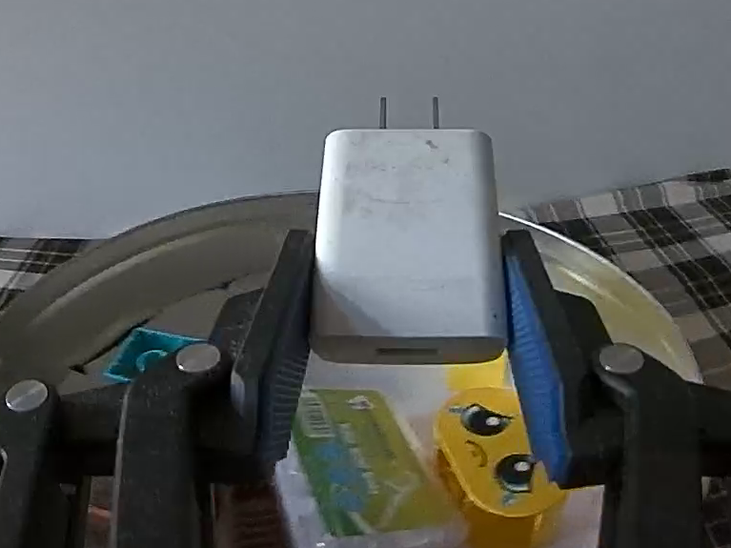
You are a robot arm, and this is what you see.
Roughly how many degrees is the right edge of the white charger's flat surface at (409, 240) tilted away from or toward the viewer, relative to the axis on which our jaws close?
Toward the viewer by 1 deg.
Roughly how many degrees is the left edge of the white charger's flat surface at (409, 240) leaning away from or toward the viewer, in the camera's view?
0 deg.
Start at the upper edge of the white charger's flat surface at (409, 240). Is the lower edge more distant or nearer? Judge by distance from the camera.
Nearer.
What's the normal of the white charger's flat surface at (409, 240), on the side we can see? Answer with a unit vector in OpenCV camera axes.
x=-0.07, y=-0.35, z=-0.93
